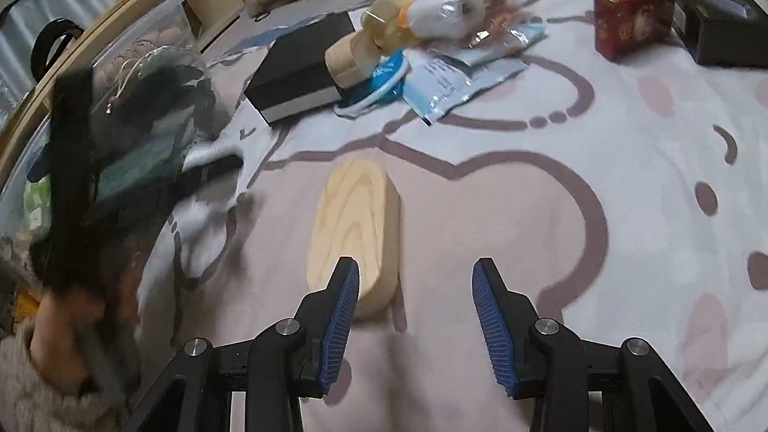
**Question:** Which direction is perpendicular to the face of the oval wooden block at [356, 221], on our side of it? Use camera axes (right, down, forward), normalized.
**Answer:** [-0.38, -0.52, -0.77]

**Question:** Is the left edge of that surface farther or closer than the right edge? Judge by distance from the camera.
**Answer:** farther

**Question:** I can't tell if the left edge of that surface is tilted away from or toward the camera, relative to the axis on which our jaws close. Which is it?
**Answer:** away

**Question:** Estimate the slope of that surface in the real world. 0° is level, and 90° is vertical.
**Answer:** 1 deg

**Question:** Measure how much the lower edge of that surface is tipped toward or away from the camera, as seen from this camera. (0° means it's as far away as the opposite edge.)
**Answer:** 34 deg toward

